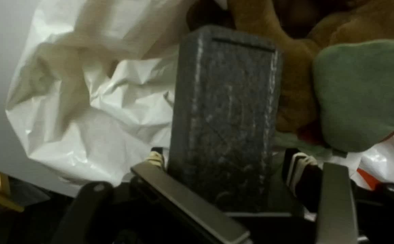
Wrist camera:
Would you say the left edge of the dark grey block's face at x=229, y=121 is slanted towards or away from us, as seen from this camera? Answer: towards
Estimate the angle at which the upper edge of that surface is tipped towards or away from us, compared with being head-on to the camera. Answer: towards by 4 degrees
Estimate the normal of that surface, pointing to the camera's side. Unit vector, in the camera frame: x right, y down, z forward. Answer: [0.35, 0.06, -0.93]
